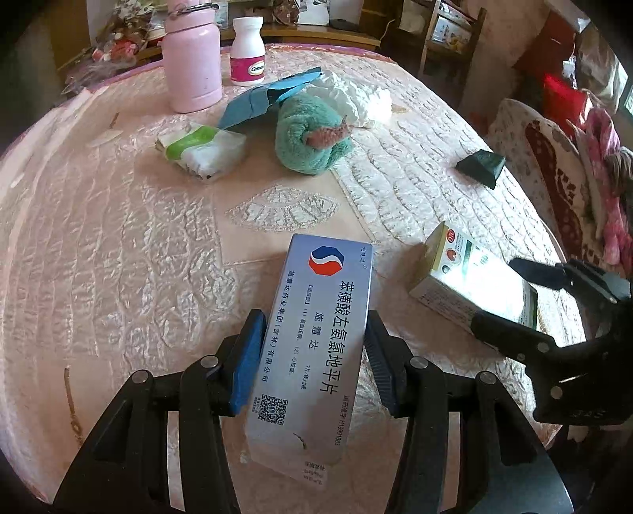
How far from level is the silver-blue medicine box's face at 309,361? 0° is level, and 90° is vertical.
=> 9°
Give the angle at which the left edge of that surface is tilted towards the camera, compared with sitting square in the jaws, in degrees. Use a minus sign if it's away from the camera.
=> -2
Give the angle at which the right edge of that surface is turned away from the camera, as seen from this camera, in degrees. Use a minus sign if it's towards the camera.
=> -2
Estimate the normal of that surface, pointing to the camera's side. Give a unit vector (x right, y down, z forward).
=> [-0.02, -0.54, -0.84]
